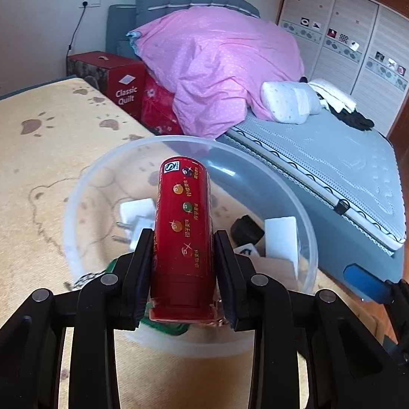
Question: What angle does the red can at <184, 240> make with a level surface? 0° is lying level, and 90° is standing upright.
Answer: 11 deg.

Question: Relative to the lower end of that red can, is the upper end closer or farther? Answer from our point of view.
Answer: Farther.

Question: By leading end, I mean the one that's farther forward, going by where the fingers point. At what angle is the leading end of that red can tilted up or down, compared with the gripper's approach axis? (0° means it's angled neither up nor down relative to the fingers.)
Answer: Up by 38 deg.

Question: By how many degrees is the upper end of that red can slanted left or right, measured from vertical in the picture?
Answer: Right by 1 deg.

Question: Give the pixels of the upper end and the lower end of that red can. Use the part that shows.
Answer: <185, 156> and <183, 322>

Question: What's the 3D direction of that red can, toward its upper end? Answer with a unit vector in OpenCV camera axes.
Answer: [-0.04, -0.87, 0.50]

